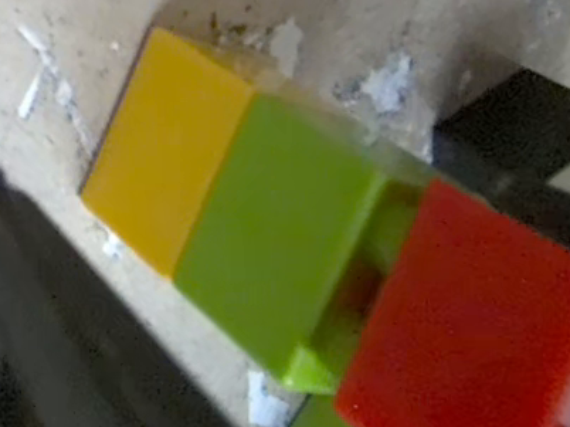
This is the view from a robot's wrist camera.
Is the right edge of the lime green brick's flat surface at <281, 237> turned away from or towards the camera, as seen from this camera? towards
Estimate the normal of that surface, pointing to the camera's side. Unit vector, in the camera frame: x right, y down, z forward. [-0.51, -0.07, -0.85]
